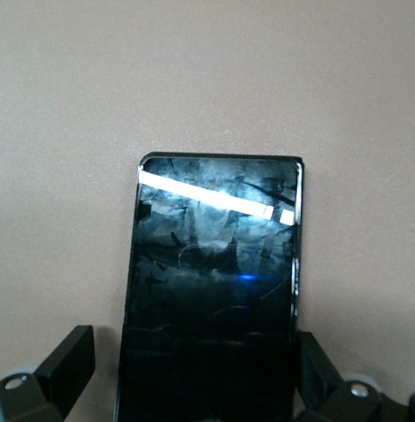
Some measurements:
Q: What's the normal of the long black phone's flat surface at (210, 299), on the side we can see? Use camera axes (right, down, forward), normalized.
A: [-0.13, -0.14, -0.98]
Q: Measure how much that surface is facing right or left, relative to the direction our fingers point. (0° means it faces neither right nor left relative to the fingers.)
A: left by 6 degrees
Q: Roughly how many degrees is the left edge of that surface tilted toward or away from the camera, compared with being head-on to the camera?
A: away by 7 degrees
